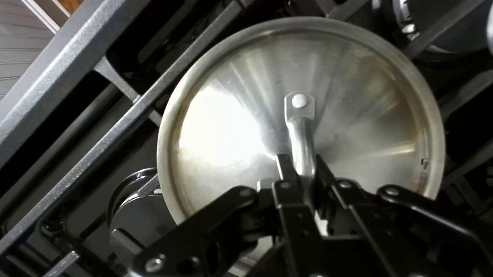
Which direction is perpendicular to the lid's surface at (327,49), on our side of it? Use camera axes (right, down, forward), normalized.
(-0.08, 0.07, -0.99)

